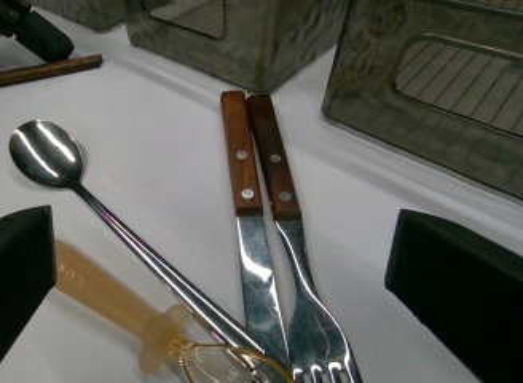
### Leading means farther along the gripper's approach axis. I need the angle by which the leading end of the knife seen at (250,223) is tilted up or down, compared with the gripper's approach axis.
Up by 35°.

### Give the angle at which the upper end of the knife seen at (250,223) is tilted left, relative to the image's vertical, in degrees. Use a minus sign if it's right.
8

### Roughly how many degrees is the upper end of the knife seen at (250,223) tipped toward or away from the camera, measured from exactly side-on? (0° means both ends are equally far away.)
Away from the camera by 37°.

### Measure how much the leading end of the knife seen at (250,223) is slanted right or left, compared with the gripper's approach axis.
Left by 1°.

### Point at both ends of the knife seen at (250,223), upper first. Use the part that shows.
(231,90) and (270,367)

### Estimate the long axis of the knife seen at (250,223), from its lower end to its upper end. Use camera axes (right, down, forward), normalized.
(-0.14, -0.80, 0.59)

